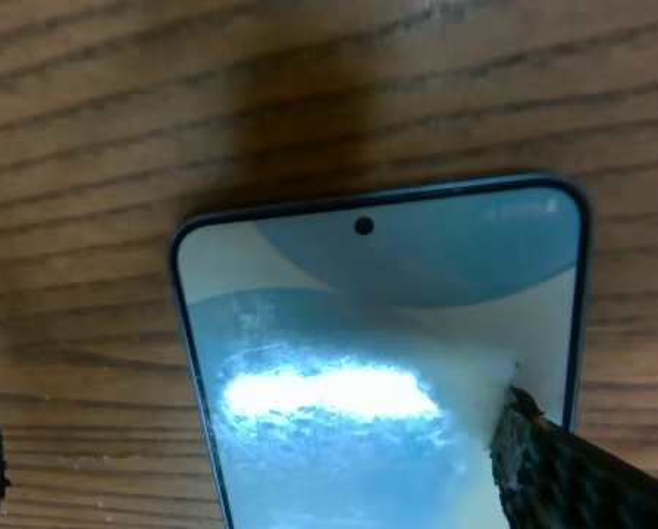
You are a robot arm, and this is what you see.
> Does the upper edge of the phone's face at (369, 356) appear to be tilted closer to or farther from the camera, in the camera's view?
closer to the camera
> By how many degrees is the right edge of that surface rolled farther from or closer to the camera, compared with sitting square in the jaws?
7° closer to the camera
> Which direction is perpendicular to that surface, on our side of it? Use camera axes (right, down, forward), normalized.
(0.05, 0.35, -0.94)
